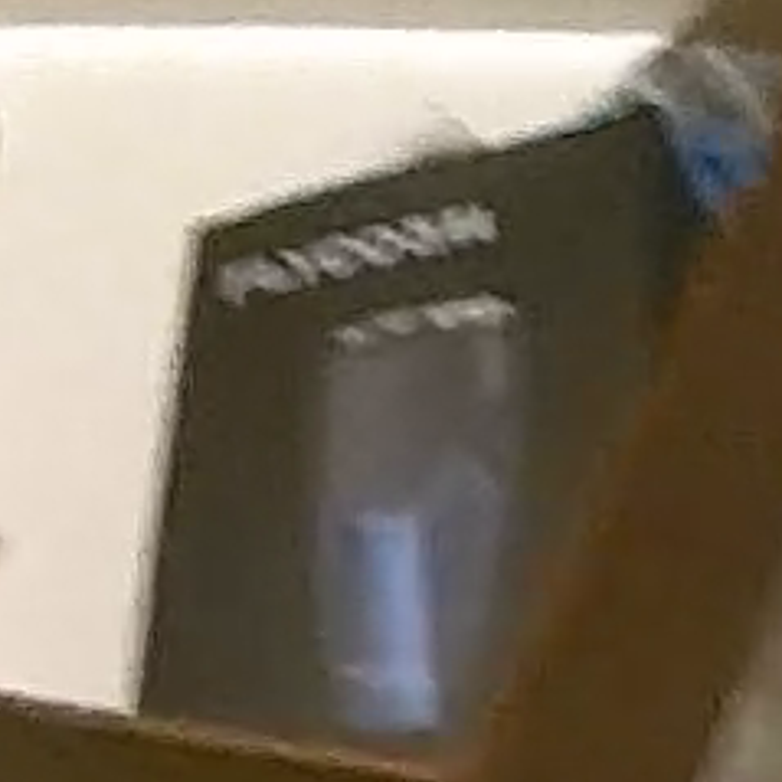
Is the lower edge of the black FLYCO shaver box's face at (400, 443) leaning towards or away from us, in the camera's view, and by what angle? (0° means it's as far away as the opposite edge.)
Towards by 36 degrees.
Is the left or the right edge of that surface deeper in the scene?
Left.
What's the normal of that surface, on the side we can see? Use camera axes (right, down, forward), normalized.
(-0.40, -0.56, -0.73)
